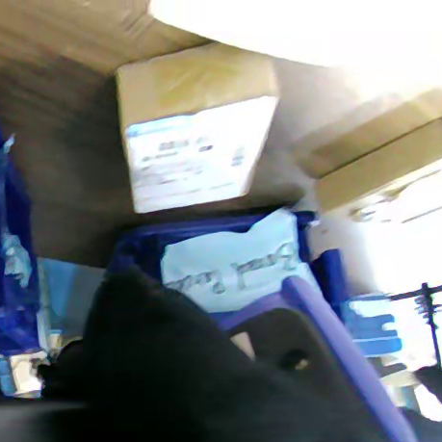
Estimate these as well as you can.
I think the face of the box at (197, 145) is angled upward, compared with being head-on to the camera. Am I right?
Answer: Nope
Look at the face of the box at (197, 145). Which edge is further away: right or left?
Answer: Right
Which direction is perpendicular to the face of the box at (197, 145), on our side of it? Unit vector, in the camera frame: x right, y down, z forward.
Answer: [0.21, 0.92, -0.34]
